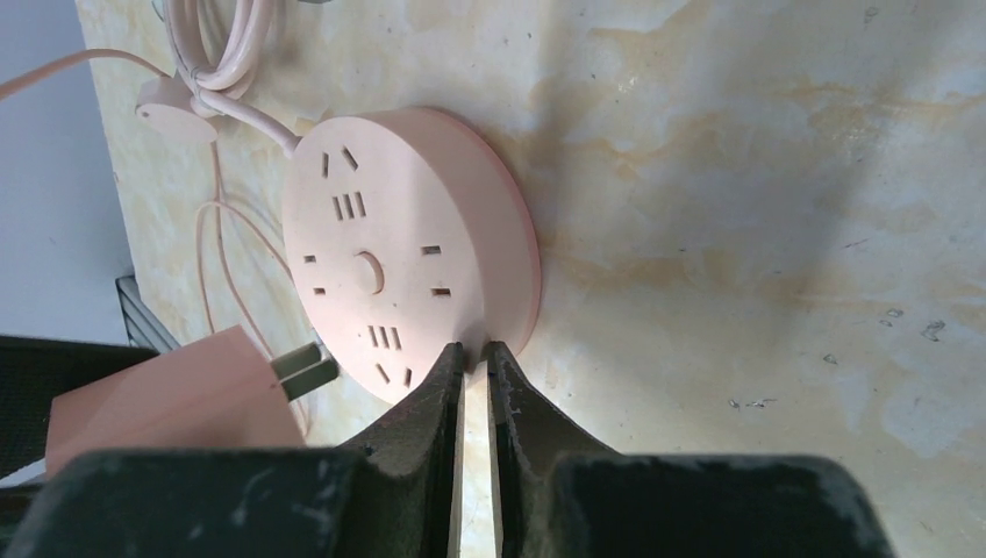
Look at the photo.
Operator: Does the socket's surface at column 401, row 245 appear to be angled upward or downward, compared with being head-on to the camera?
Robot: downward
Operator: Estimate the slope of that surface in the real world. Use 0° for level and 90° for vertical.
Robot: 3 degrees
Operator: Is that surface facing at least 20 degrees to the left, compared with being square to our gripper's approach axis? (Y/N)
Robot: Y
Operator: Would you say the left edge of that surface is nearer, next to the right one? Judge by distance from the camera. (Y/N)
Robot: N
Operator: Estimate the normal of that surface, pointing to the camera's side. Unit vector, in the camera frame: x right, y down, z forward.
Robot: (-0.61, 0.30, -0.73)
